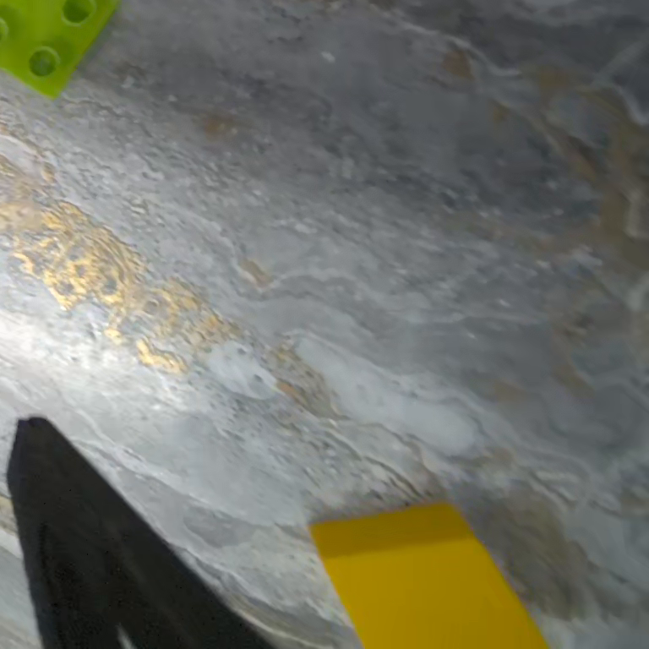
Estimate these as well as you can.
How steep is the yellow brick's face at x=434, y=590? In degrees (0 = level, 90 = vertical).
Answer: 49 degrees
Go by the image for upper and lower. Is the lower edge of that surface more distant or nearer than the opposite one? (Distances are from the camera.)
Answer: Nearer
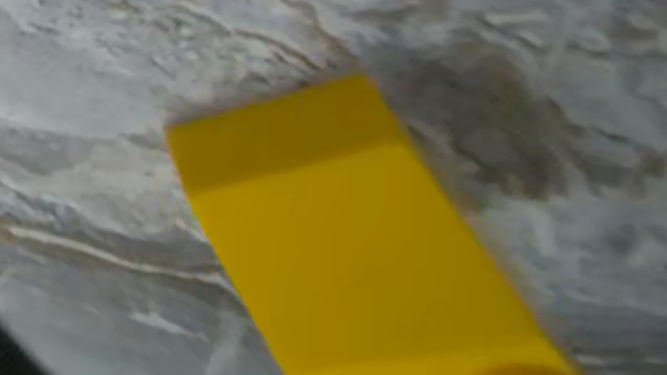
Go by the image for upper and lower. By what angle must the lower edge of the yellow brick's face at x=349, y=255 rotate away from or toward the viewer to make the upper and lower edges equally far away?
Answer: Turn it toward the viewer by 7 degrees
